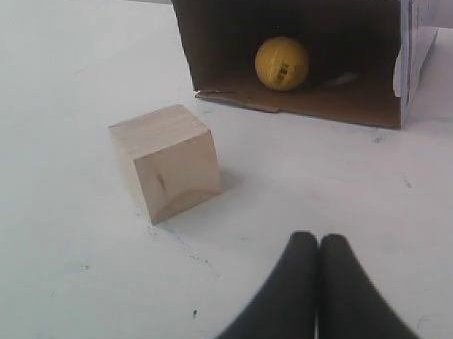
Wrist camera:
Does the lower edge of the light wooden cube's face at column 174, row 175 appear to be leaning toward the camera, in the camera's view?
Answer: no
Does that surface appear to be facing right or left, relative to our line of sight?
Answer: right
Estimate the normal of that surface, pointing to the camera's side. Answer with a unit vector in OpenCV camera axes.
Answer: [0.47, 0.46, -0.75]
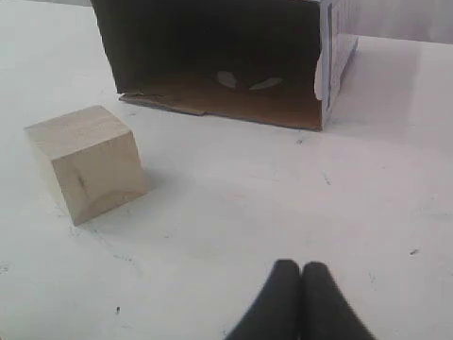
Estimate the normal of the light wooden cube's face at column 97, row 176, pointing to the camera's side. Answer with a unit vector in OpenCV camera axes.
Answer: [0.57, 0.44, -0.69]
